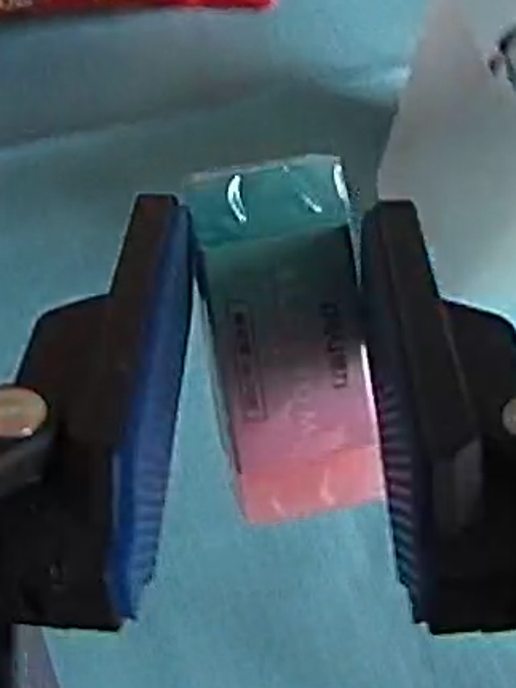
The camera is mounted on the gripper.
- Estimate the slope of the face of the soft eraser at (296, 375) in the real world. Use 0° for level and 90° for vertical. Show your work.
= Normal (right, down, forward): x=-0.01, y=0.39, z=-0.92
Up: x=0.09, y=-0.38, z=-0.92
Result: 46 degrees
